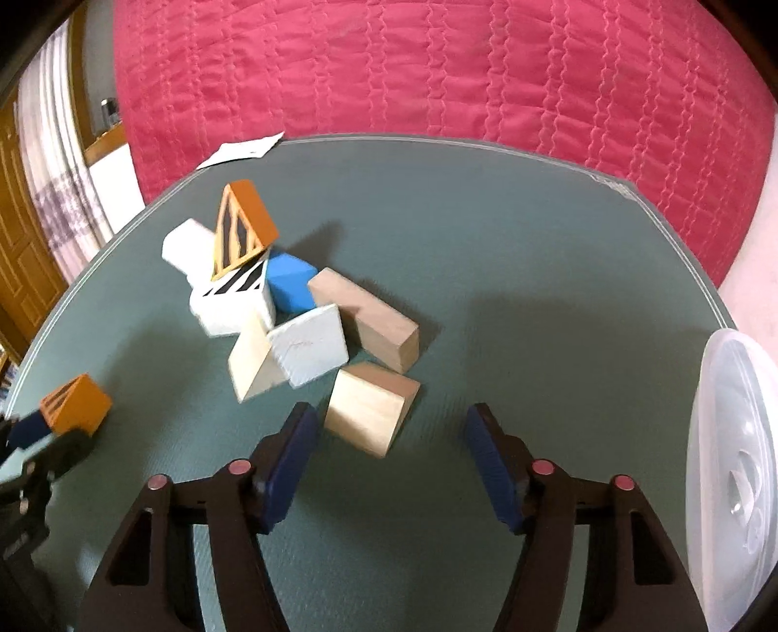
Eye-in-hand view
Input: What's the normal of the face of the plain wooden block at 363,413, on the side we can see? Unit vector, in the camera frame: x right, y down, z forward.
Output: x=-0.30, y=0.00, z=-0.95
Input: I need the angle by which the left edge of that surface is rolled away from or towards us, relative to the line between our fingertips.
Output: 18° away from us.
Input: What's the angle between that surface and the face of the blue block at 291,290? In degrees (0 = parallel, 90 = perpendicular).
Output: 52°.
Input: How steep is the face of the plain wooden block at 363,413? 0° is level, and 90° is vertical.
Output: 44°.
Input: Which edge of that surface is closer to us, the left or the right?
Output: The right edge.
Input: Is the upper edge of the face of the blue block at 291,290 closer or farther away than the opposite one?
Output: Closer.
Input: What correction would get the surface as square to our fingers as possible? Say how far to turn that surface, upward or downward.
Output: Turn it 36° upward.
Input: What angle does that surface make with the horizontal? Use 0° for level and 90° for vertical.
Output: 90°.
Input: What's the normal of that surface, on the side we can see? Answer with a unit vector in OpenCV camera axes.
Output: x=0.08, y=0.74, z=-0.67
